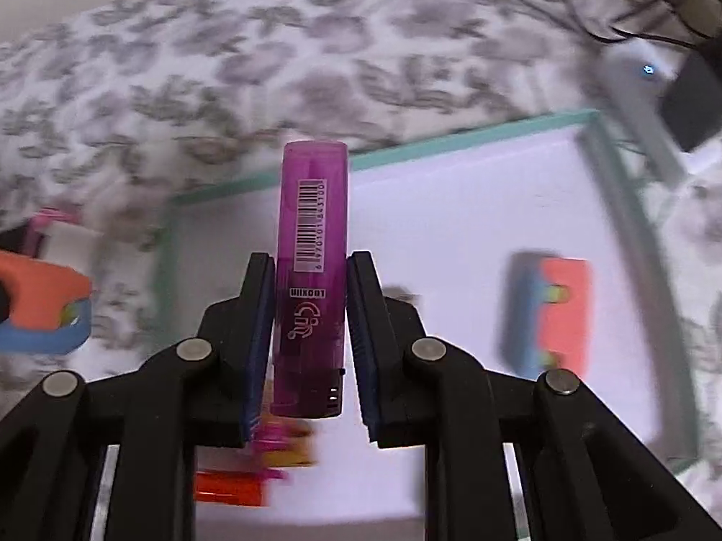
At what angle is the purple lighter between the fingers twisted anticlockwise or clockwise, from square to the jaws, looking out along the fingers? Clockwise by 2°
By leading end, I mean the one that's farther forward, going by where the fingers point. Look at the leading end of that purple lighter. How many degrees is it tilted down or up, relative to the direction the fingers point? Up by 57°
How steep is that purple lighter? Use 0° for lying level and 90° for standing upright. 14°
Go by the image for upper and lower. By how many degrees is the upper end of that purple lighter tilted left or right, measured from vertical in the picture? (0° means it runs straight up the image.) Right by 2°
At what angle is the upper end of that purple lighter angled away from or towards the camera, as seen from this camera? Away from the camera by 1°
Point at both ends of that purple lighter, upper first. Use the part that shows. x=317, y=140 and x=307, y=419
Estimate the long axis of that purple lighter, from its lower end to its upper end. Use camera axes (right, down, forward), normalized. (0.01, -1.00, 0.04)
